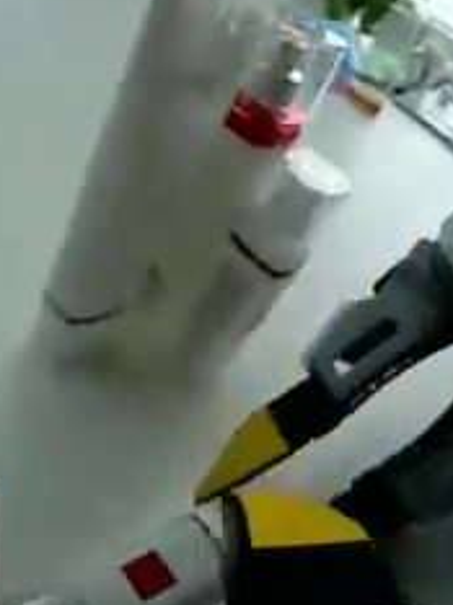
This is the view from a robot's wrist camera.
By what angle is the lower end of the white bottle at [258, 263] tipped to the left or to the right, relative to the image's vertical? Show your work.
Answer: Ends: lower [187, 365]; upper [325, 159]
Result: to the left by 34 deg
